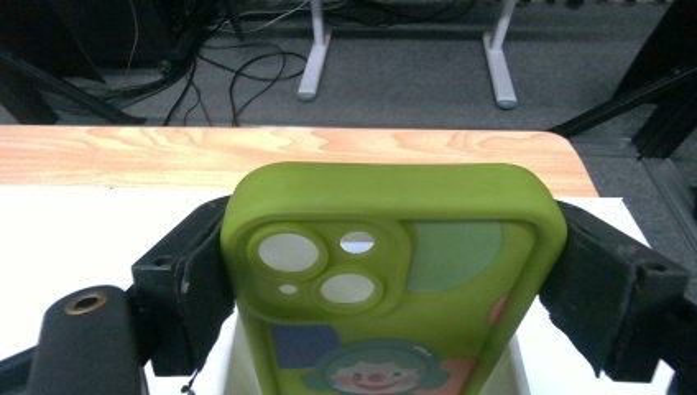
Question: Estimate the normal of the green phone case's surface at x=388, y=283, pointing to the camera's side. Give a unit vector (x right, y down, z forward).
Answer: [0.04, 0.56, -0.83]

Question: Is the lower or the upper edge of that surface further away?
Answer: The lower edge.

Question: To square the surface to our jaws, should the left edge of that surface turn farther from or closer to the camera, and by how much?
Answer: Turn it 2 deg farther from the camera.

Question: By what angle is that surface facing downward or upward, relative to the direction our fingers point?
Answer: 16 deg downward.

